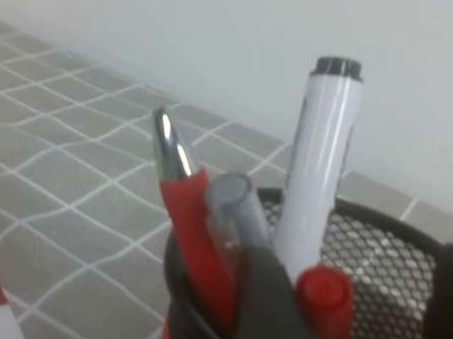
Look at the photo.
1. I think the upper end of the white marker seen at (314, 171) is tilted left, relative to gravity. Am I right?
yep
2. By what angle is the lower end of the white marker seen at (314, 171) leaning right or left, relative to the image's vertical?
left by 13°
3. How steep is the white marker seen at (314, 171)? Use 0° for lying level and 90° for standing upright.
57°
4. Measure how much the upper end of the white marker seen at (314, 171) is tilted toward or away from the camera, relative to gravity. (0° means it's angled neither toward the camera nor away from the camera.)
away by 32°
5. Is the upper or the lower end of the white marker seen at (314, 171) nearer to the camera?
lower
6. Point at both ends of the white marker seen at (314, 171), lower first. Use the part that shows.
(289, 282) and (340, 58)
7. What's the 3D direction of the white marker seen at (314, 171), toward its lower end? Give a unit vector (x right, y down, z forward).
x=-0.22, y=0.97, z=-0.13
